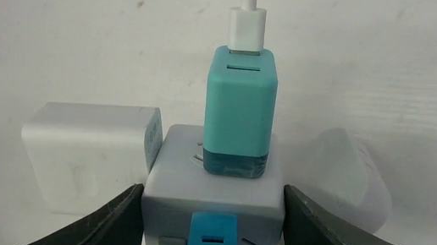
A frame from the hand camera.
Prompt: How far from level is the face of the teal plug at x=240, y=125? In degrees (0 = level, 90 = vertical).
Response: 35°.

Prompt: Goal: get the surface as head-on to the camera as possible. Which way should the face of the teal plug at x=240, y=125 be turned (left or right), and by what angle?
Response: Turn it right by 2°.

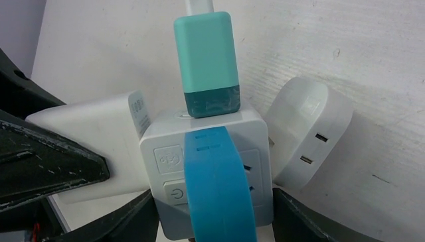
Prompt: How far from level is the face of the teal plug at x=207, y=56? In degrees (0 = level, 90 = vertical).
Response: 44°.

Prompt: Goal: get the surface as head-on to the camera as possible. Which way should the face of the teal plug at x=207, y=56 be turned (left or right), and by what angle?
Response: Turn it right by 2°.

